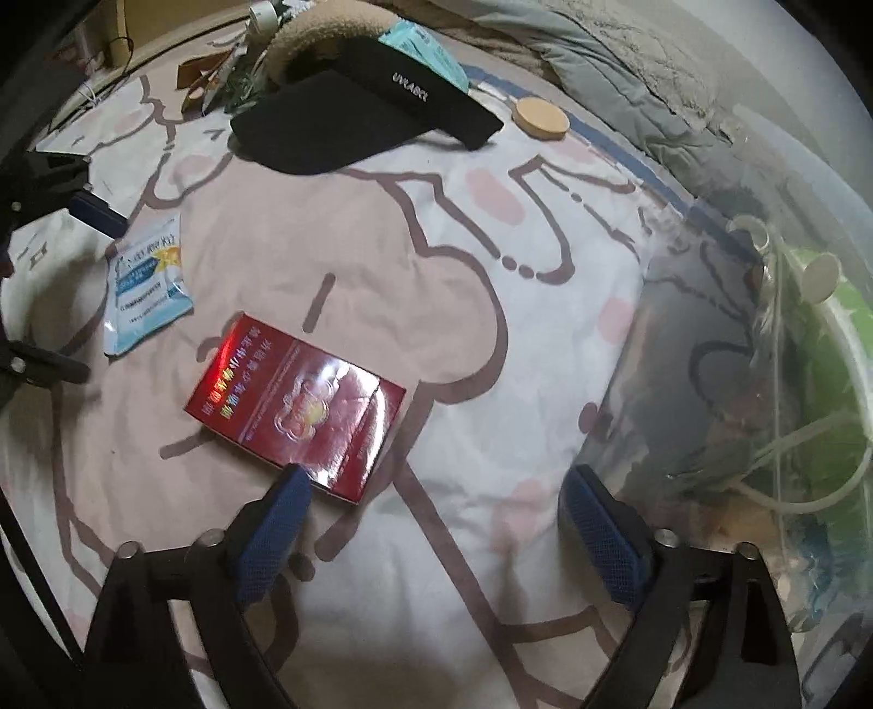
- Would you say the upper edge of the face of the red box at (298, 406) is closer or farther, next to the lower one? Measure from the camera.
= farther
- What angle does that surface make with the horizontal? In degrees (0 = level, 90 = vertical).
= 2 deg
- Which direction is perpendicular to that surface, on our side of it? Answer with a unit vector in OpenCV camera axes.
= x=0.27, y=-0.39, z=-0.88
